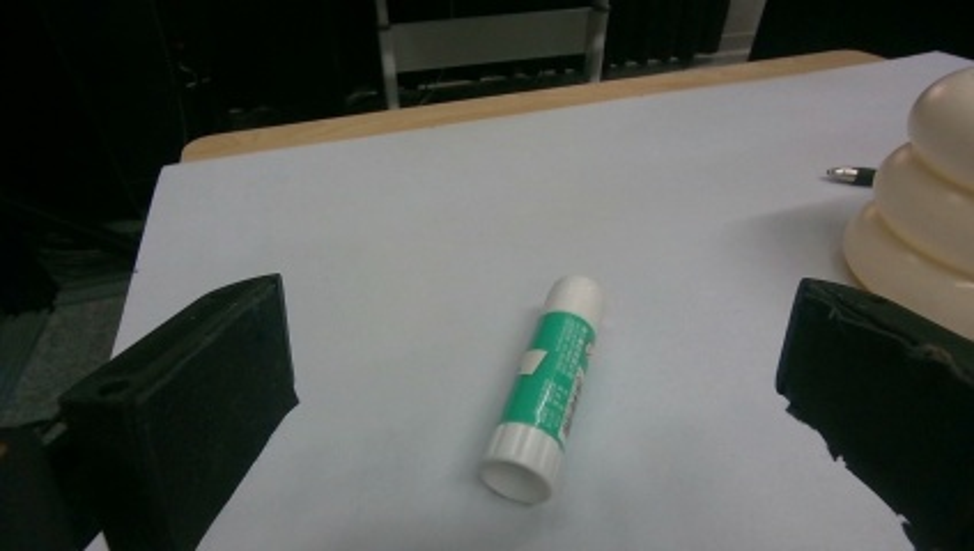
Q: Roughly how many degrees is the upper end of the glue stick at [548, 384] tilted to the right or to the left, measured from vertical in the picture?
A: 19 deg right
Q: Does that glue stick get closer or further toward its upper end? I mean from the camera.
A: further
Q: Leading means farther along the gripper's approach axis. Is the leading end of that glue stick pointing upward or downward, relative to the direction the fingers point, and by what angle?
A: 23 deg up
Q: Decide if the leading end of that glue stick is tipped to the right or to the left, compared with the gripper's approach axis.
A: right
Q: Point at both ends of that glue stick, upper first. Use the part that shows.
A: [585, 278] and [508, 498]
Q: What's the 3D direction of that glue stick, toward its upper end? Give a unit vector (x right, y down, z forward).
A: [0.35, -0.61, 0.71]
